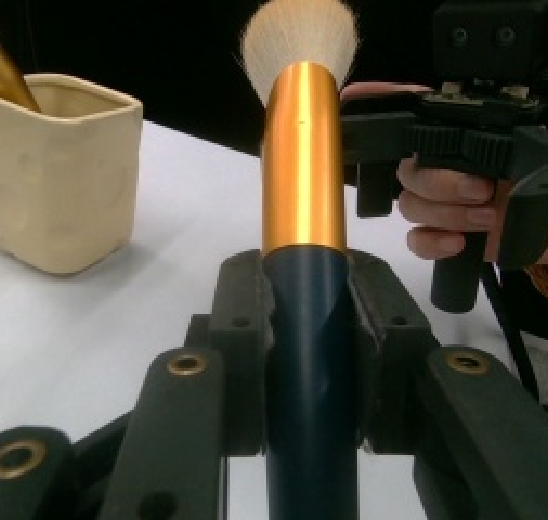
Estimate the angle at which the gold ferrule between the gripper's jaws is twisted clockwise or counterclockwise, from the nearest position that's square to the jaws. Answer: clockwise by 2 degrees
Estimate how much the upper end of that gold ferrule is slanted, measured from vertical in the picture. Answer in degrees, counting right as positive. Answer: 0
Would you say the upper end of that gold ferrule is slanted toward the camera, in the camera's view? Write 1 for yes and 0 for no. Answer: 0
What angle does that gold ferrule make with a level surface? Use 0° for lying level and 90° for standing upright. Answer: 38 degrees
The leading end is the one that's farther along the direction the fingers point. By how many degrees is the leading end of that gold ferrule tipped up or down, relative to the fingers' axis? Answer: up by 52 degrees
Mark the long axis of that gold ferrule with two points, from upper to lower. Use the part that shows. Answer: column 303, row 61 and column 304, row 253
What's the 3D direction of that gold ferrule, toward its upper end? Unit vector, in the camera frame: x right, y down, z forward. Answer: (0.02, -0.94, 0.35)
